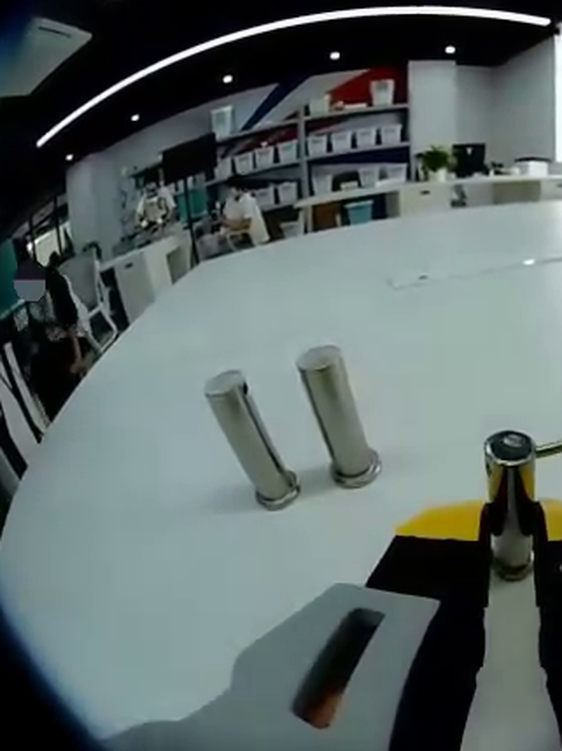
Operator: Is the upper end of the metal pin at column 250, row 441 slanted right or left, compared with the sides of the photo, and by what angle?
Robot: 27° left.
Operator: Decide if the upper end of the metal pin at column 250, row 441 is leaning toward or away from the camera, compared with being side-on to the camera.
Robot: Toward.
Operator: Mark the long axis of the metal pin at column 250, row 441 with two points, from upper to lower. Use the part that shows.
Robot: column 219, row 374 and column 286, row 505
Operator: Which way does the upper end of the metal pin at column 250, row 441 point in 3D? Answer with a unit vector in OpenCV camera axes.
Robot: [-0.32, -0.85, -0.42]
